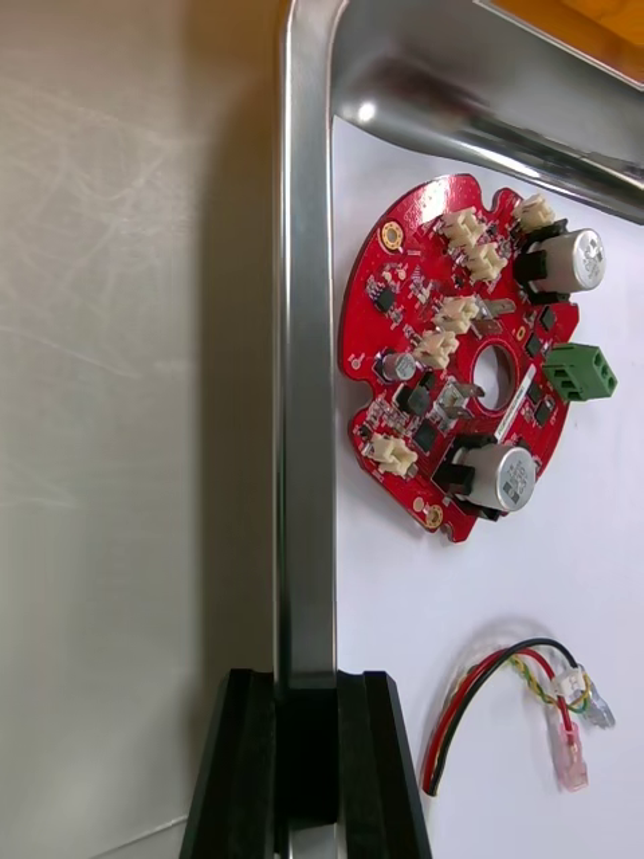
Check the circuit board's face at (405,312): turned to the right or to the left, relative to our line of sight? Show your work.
Normal (right, down, forward): x=0.50, y=0.00, z=-0.86
Result: To the right
